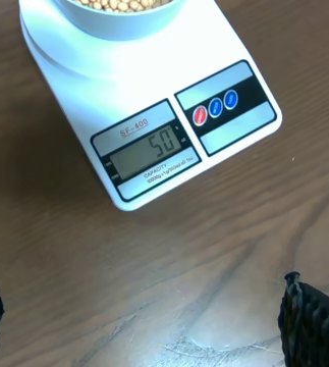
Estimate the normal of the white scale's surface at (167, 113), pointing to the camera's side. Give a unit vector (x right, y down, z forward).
[0.18, -0.09, -0.98]
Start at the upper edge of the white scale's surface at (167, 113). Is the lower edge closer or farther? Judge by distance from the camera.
closer
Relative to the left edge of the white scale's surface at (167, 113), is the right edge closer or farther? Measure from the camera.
farther
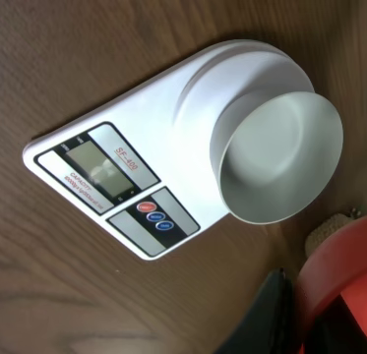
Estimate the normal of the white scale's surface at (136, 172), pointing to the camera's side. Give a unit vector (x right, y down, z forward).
[0.21, 0.56, -0.80]
